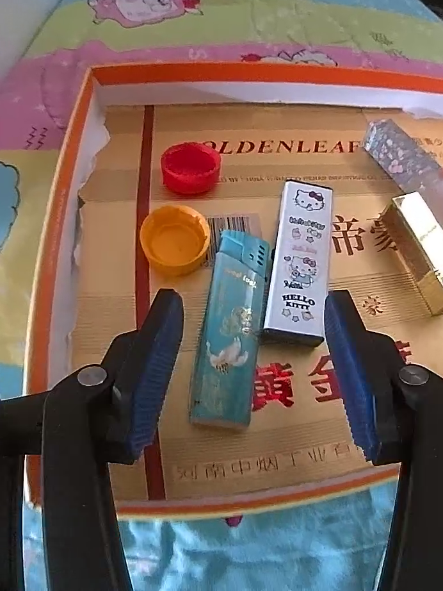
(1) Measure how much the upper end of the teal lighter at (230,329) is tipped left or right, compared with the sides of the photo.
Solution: right by 10°
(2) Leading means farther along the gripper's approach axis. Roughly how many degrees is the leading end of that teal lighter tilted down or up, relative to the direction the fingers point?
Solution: up by 36°
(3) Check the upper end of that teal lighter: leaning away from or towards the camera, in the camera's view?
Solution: away from the camera
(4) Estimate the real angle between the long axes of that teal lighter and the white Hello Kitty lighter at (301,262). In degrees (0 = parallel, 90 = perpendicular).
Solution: 2°
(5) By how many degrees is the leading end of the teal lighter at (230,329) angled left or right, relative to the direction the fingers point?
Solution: right by 9°
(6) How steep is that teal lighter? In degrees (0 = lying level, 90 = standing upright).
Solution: 4°
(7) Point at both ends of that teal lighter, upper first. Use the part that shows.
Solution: (247,232) and (214,426)
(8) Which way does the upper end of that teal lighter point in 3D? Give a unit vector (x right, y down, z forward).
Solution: x=0.18, y=-0.90, z=0.40
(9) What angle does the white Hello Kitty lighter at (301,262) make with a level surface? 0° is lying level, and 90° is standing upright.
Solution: 4°
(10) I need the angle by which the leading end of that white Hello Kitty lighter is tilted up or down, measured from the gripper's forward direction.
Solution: up by 36°
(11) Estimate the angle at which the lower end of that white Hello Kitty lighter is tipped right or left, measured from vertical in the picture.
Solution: left by 7°
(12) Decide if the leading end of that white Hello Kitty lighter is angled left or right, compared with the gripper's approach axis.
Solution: right
